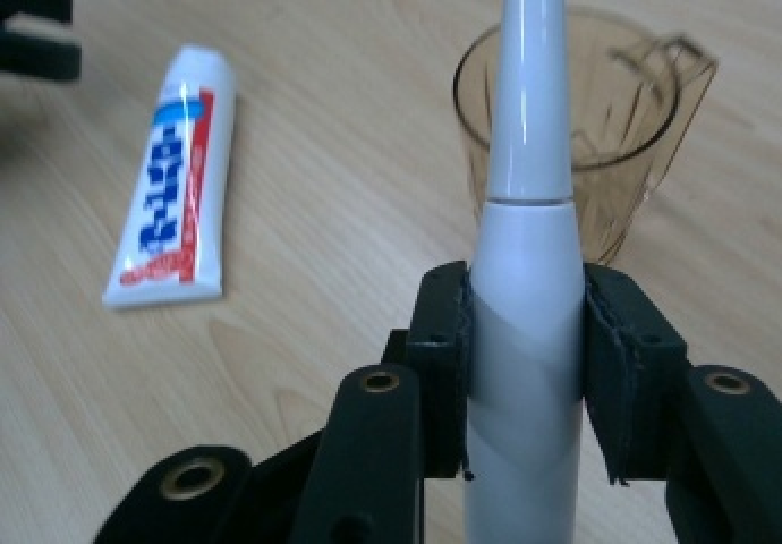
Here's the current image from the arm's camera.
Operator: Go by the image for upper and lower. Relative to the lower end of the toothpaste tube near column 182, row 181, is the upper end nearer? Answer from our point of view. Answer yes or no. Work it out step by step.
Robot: Ends: upper column 205, row 48; lower column 160, row 312
Axis, lower to upper (right, down, forward): (0.03, -0.95, 0.30)
Result: no
